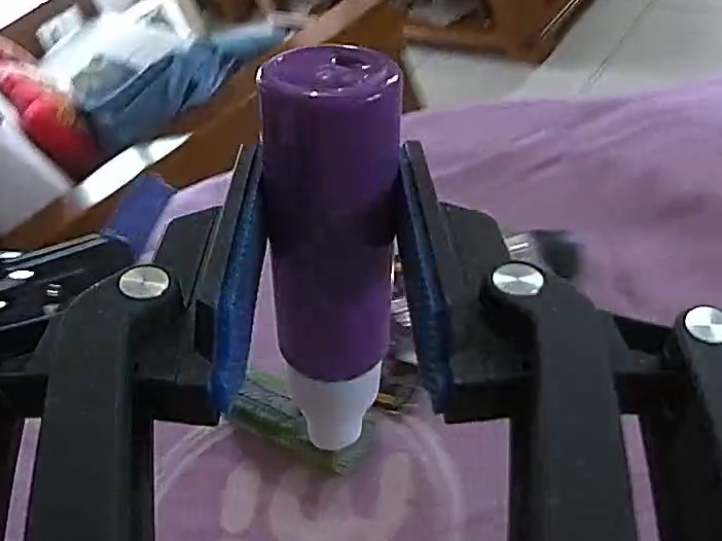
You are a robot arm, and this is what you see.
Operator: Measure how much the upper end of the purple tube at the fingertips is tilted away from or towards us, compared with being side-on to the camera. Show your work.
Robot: Ends: upper (331, 45); lower (336, 452)
Axis, lower to upper (right, down, forward): x=0.01, y=-0.74, z=-0.67
Result: Towards by 46 deg.
